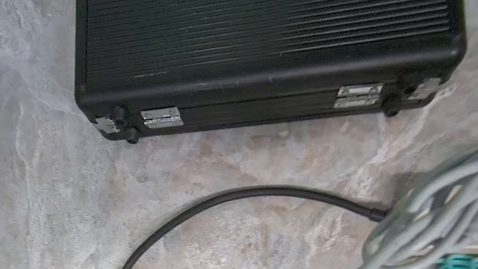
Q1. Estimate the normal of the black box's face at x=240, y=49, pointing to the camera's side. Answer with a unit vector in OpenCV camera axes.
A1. [-0.10, -0.48, -0.87]

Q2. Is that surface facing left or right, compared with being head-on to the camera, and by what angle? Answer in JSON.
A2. {"direction": "left", "degrees": 7}

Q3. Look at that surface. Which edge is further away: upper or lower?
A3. upper

